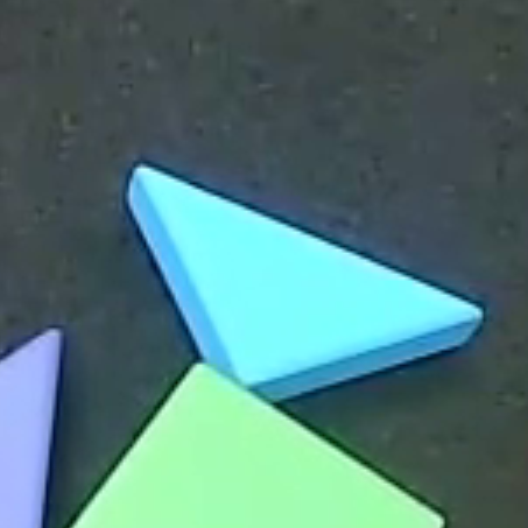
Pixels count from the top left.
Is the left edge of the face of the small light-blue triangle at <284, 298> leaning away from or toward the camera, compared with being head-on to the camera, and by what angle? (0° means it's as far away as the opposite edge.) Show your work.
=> Normal (right, down, forward): [0.22, -0.53, -0.82]
Result: Toward the camera by 15°.
